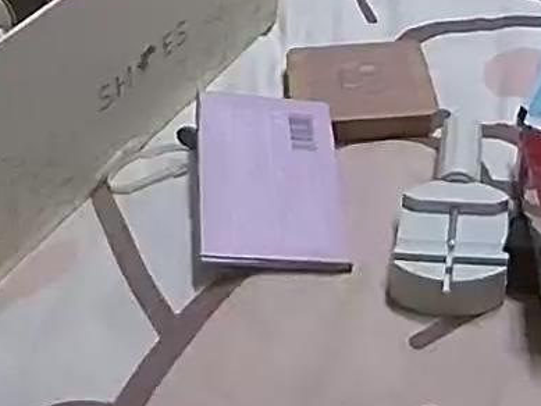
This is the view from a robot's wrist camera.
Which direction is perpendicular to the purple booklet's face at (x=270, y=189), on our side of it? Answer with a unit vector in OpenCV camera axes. x=0.20, y=-0.58, z=-0.79
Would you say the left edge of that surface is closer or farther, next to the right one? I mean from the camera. closer
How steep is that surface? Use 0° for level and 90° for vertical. 17 degrees
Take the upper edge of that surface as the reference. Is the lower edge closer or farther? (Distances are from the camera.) closer
